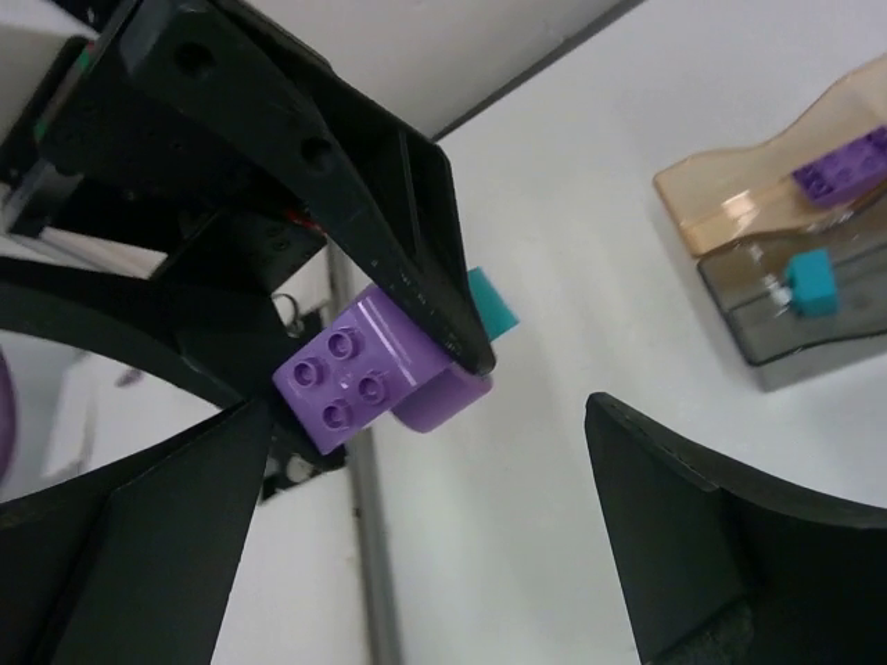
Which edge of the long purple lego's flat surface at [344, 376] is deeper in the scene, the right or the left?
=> the left edge
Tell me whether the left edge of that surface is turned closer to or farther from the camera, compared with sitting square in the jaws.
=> farther from the camera
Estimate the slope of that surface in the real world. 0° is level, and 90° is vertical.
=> 36°
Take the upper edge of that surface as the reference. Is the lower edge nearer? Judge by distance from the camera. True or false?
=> false
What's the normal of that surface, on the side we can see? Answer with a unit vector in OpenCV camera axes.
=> (-0.34, 0.18, -0.92)
